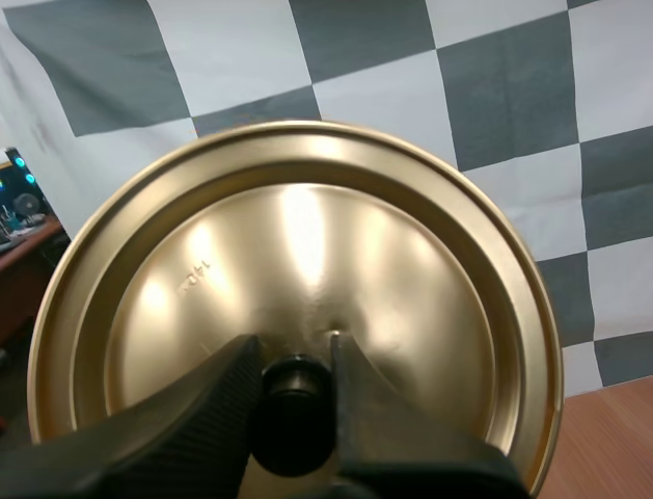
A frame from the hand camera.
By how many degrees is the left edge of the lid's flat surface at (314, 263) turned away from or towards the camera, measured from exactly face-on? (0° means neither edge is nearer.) Away by 1 degree.
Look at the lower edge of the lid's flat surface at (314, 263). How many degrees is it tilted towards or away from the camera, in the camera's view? Towards by 1 degree.
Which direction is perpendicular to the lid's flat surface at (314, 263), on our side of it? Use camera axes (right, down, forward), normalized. [0.01, -0.05, -1.00]
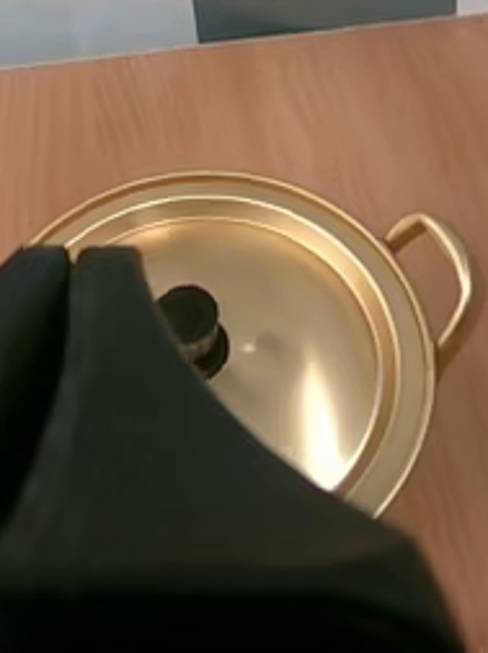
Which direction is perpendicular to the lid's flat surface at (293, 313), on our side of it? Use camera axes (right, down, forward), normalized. [-0.13, -0.48, -0.87]
